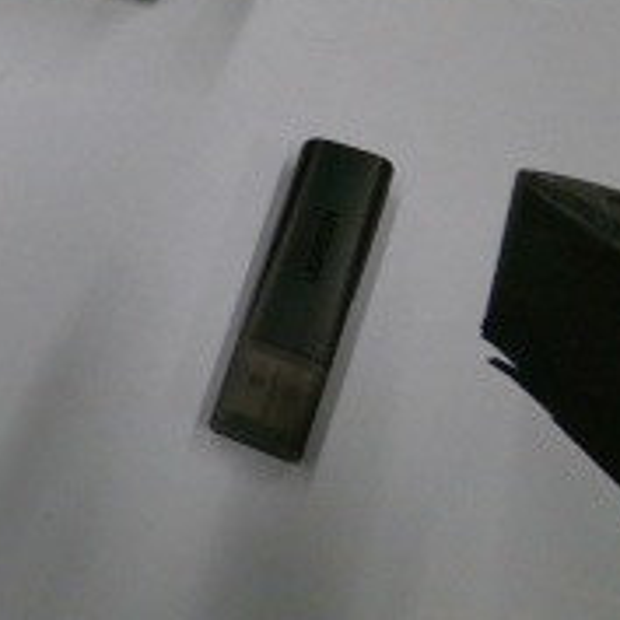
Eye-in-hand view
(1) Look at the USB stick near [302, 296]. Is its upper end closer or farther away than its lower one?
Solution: Farther away
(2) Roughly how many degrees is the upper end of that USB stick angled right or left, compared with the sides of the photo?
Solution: Right by 19°
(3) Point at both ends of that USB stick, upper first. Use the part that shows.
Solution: [353, 148] and [249, 445]
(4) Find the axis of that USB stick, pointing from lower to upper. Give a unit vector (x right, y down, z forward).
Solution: (0.30, -0.85, 0.43)
